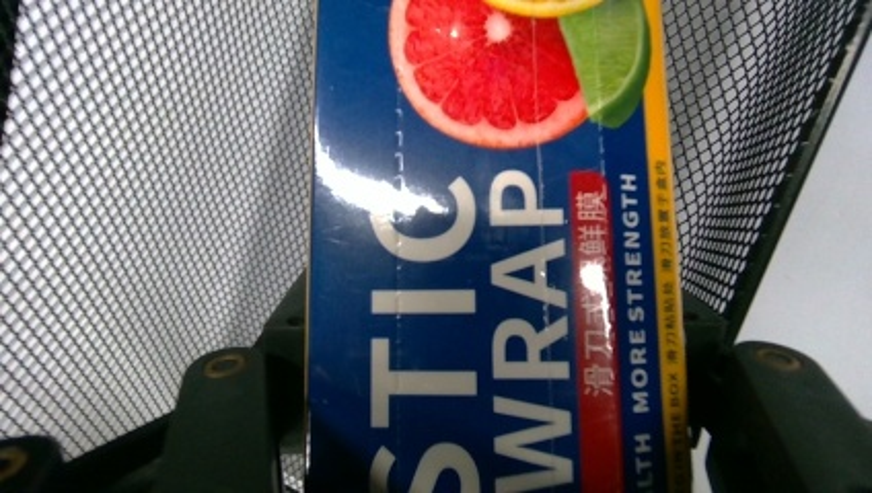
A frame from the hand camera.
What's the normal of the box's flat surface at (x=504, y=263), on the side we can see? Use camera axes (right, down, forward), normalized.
(-0.06, -0.06, -1.00)
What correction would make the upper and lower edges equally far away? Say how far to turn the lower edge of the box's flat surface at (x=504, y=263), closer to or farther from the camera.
turn it farther from the camera by 2 deg
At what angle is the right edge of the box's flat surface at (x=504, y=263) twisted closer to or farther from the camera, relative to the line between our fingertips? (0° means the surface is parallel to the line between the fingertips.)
closer by 4 deg
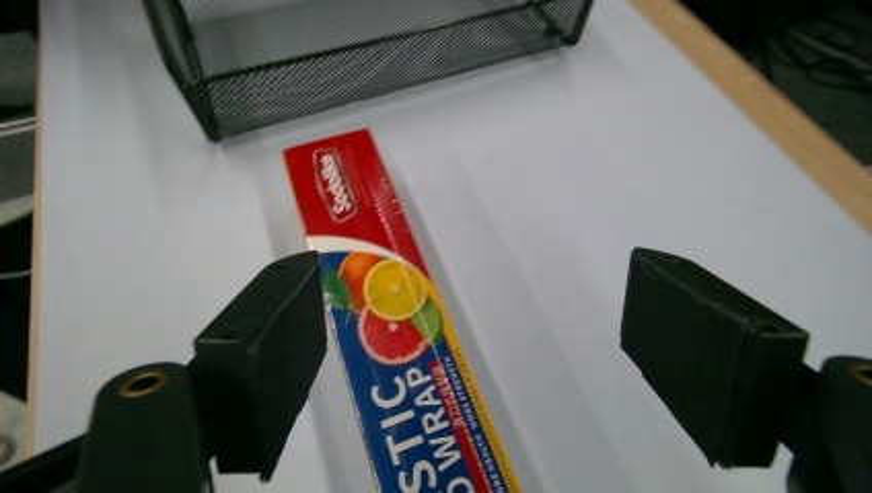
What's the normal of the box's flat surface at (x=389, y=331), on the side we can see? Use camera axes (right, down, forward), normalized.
(0.01, -0.50, -0.87)
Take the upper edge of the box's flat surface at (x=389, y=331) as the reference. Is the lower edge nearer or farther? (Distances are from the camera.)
nearer
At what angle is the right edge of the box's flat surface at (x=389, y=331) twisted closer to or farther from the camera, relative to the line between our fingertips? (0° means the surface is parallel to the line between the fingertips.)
0 deg
